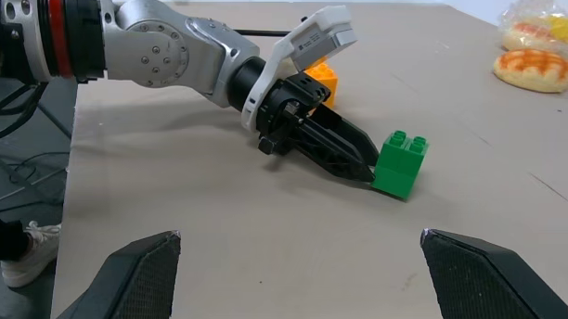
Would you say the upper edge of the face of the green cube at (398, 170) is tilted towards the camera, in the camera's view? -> yes
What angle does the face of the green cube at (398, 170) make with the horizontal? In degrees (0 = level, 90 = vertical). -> 84°
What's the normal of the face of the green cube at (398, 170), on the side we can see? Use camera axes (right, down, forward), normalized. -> (-0.33, 0.41, -0.85)
